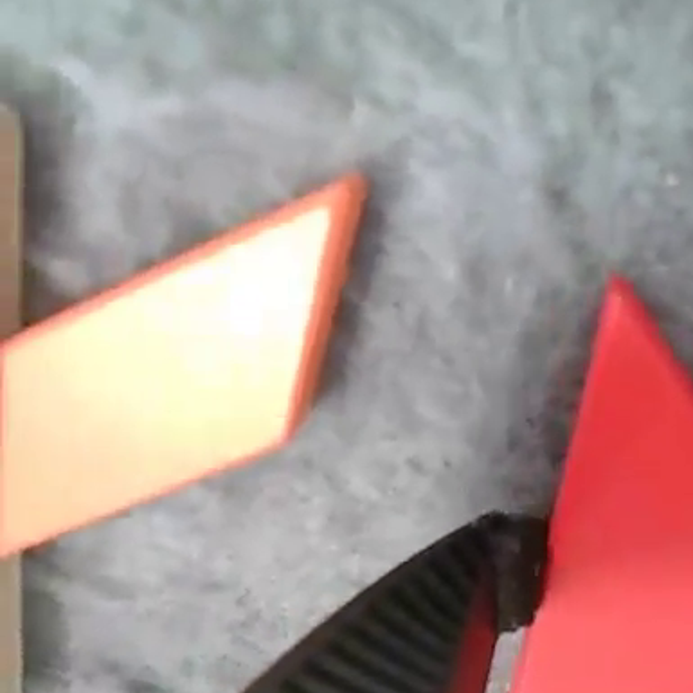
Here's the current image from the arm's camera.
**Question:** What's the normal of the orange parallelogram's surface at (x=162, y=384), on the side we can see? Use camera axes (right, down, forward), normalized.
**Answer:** (-0.27, 0.38, -0.89)

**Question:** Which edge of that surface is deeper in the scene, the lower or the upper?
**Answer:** The lower edge.

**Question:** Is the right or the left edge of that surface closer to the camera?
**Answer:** The right edge.

